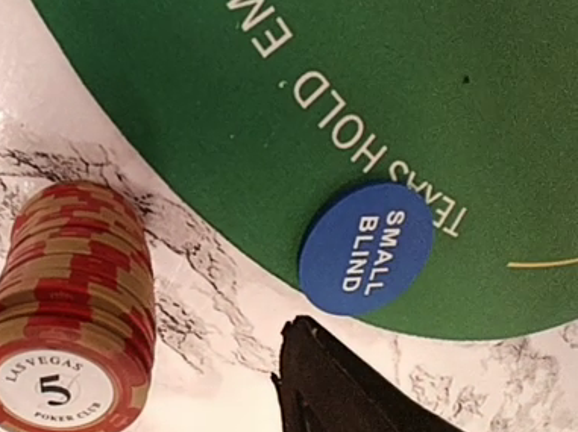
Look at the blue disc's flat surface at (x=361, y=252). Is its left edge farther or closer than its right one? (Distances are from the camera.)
Closer
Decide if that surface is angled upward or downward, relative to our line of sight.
Downward
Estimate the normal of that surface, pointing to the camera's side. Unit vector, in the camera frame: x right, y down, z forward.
x=0.30, y=0.43, z=-0.85
